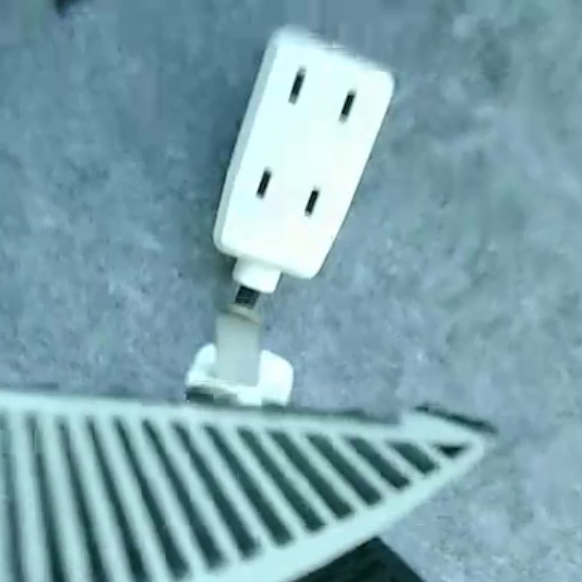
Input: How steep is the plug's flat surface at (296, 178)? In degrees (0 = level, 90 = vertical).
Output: 1 degree
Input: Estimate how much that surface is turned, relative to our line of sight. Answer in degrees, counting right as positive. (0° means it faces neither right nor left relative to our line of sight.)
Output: 2
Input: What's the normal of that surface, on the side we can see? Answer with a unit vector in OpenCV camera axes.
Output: (0.03, 0.29, -0.96)
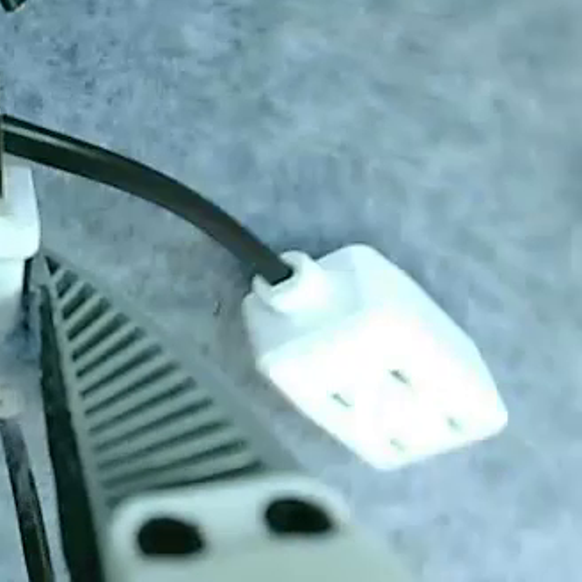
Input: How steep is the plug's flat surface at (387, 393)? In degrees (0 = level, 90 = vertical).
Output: 1 degree
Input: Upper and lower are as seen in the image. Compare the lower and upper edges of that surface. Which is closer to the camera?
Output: Upper
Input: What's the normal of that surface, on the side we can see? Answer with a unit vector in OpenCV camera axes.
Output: (0.08, 0.65, -0.75)
